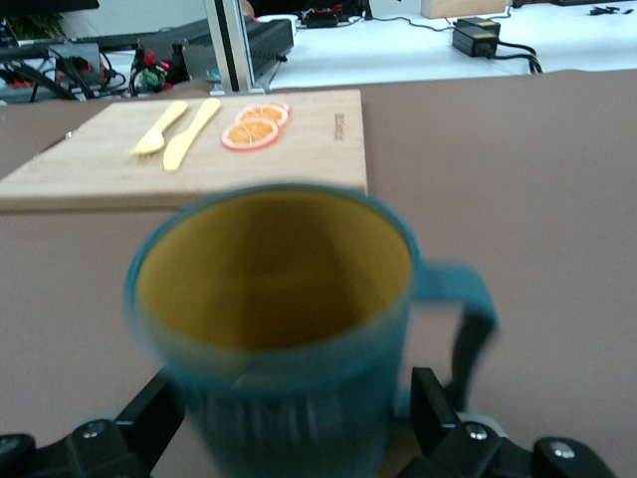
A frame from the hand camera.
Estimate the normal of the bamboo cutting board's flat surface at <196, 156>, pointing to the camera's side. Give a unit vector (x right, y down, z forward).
[-0.07, -0.79, -0.62]

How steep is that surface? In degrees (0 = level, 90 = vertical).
1°.

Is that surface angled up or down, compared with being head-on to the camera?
Up.

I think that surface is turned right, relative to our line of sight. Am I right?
No.

